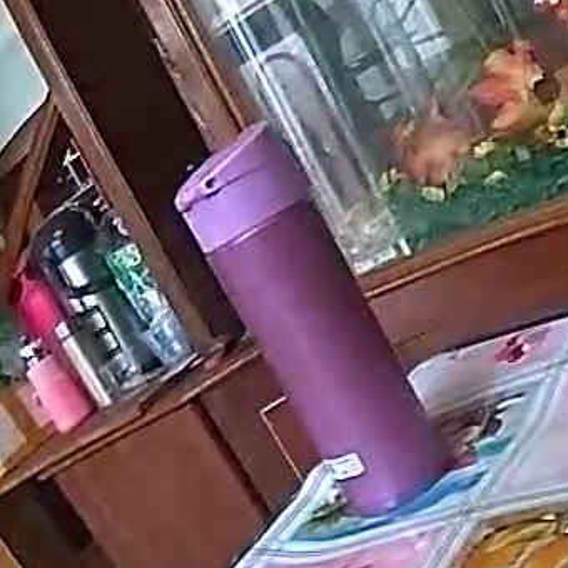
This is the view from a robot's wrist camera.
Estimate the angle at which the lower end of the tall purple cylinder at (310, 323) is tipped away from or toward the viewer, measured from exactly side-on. away by 8°
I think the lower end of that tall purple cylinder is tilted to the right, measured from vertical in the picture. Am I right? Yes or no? yes
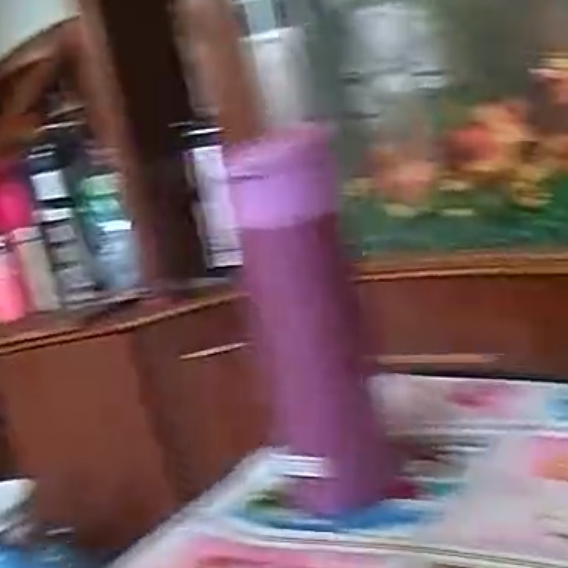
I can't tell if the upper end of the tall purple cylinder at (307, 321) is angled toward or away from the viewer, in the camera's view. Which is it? toward
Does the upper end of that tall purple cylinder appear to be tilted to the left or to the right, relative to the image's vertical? left
